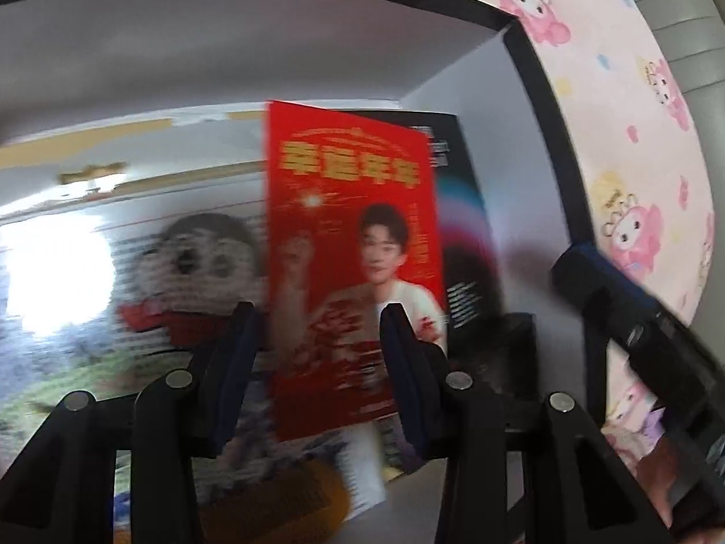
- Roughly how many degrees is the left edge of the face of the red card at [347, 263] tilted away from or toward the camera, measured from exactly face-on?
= 31° toward the camera
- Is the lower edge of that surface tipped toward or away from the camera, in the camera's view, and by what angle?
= 4° toward the camera
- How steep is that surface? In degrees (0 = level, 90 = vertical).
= 0°
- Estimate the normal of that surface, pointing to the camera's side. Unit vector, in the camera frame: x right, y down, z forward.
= x=0.54, y=-0.04, z=-0.84
